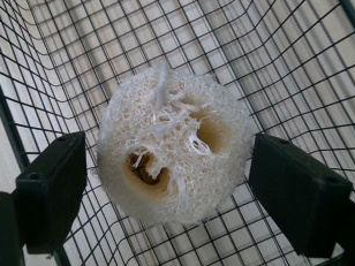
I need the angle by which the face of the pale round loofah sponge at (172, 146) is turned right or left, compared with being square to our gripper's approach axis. 2° right
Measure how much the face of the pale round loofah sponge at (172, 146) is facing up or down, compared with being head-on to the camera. 11° down
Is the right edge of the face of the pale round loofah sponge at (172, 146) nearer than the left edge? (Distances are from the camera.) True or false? false
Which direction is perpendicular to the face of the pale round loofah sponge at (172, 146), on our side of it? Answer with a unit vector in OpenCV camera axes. [0.17, 0.13, -0.98]
